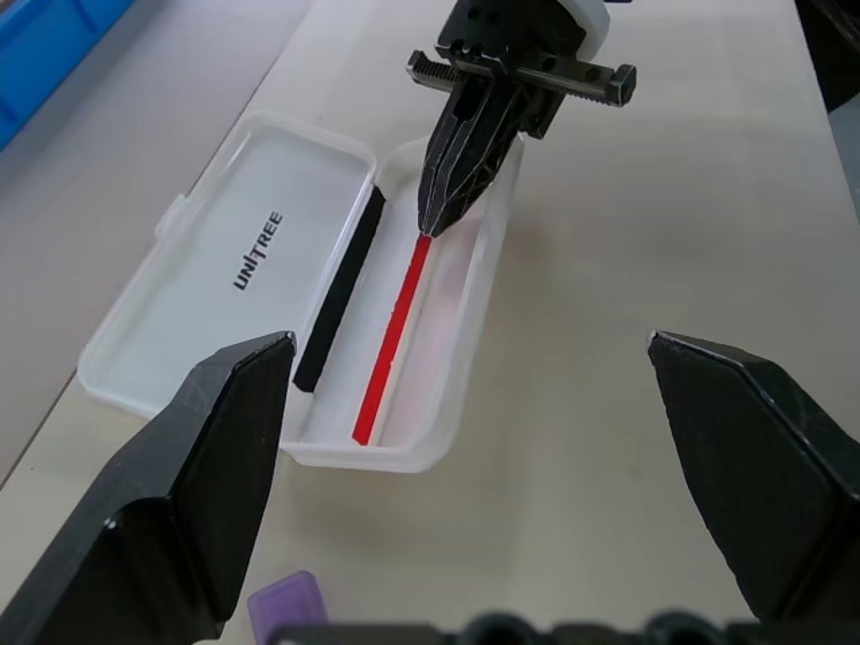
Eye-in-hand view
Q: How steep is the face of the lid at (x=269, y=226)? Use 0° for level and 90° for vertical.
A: 26 degrees
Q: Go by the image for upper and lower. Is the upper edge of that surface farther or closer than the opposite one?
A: farther
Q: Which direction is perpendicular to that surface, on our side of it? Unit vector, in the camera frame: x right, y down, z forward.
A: (0.32, -0.43, -0.84)
